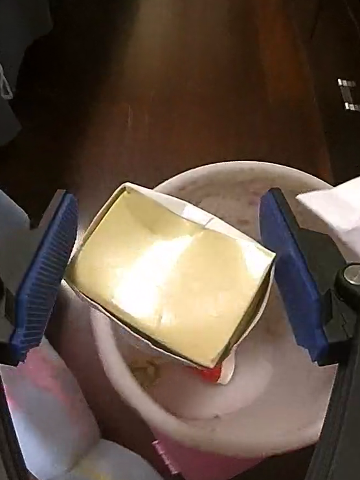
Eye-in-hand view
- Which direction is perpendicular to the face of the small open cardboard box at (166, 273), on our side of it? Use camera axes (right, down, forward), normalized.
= [-0.18, -0.36, -0.92]
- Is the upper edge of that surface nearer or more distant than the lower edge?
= More distant
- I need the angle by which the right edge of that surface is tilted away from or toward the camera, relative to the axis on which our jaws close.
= Toward by 13 deg
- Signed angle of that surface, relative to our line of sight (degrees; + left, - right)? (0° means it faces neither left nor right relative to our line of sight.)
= 12
